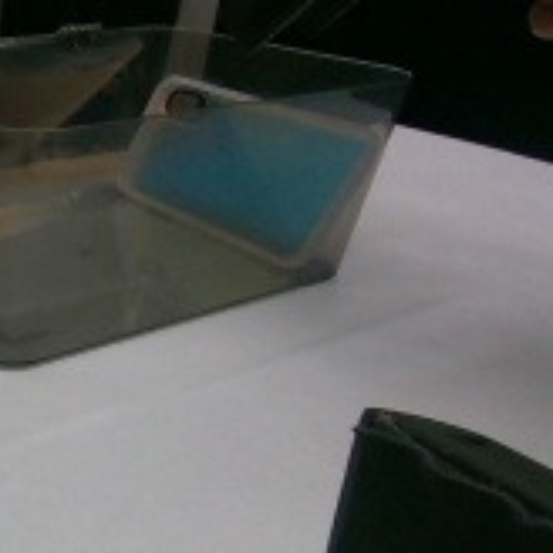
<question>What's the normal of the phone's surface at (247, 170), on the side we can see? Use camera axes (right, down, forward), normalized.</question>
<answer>[0.75, 0.40, -0.52]</answer>
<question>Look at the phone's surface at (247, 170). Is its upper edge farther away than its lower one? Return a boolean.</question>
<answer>false</answer>
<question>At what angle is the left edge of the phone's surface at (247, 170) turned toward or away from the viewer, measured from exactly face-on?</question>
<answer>52° toward</answer>
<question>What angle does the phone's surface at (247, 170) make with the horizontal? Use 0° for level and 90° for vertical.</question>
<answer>90°</answer>
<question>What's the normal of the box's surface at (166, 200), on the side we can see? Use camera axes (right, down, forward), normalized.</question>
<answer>[0.75, 0.41, -0.53]</answer>
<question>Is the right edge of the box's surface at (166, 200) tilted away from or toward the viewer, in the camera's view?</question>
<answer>away</answer>
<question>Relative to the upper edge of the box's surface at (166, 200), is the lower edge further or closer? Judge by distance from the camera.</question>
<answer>further</answer>
